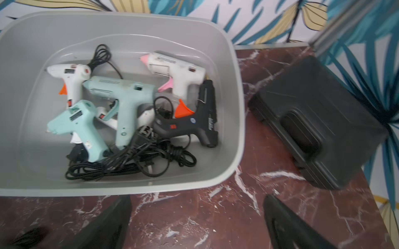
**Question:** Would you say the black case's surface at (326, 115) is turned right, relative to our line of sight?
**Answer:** yes

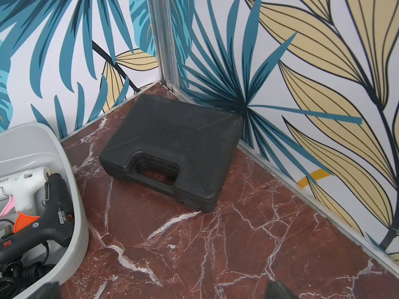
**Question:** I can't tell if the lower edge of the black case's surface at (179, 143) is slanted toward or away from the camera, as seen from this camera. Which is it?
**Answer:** toward the camera

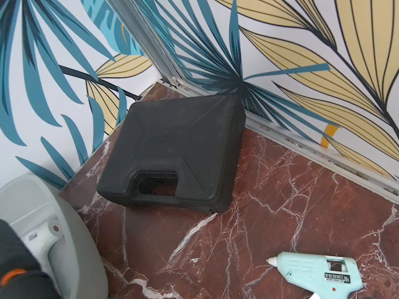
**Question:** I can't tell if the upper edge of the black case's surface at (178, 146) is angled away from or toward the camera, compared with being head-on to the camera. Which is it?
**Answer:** away from the camera

